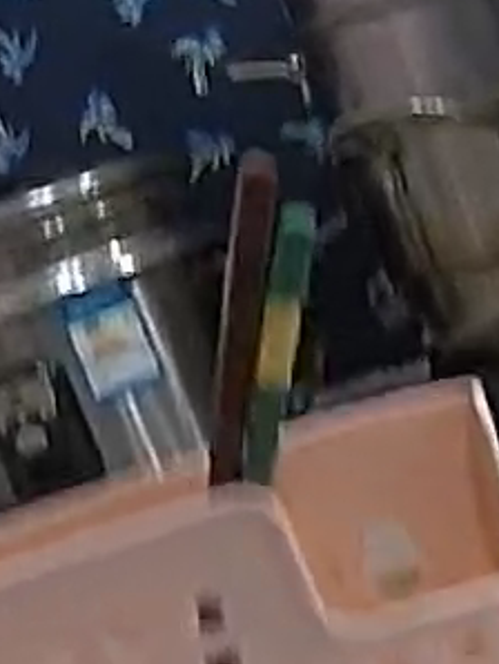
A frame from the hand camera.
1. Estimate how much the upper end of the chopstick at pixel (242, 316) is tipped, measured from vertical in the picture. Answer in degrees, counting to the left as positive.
-6
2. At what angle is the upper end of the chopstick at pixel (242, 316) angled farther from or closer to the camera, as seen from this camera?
18° closer to the camera
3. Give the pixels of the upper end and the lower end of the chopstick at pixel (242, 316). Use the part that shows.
(261, 150) and (224, 485)
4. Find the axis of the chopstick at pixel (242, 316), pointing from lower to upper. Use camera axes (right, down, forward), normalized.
(0.09, -0.95, -0.31)
